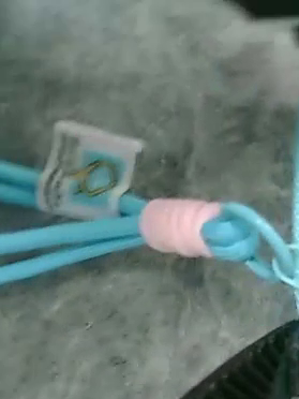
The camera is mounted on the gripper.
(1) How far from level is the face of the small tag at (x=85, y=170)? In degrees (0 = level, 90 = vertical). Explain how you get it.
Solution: Normal (right, down, forward): x=0.14, y=-0.18, z=-0.97
Up: x=0.24, y=-0.11, z=-0.96
Result: 7 deg
